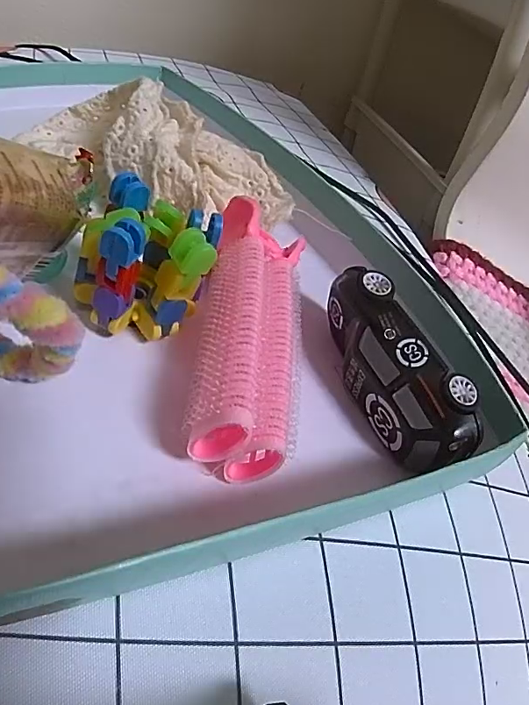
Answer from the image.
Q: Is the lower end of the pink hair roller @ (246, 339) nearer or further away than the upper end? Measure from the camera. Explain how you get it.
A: Ends: lower (233, 482); upper (249, 198)
Axis, upper to lower (right, down, forward): [-0.05, 0.71, -0.70]
Result: nearer
